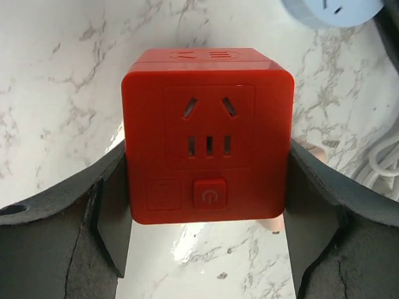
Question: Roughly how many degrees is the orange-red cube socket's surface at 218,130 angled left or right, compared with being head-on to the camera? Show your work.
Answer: Normal (right, down, forward): [0.05, 0.39, -0.92]
Result: right by 6°

